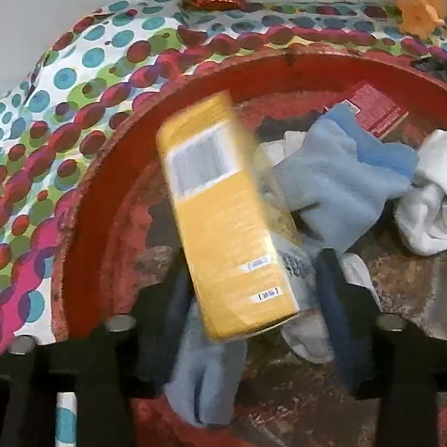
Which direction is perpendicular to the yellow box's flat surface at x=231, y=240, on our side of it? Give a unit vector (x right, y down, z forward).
(-0.39, -0.24, -0.89)
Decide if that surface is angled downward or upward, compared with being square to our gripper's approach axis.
upward
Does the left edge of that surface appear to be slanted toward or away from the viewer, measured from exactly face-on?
away from the viewer
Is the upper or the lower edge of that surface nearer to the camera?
the lower edge
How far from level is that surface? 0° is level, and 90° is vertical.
19°
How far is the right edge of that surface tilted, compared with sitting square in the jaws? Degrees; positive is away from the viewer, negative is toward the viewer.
-19
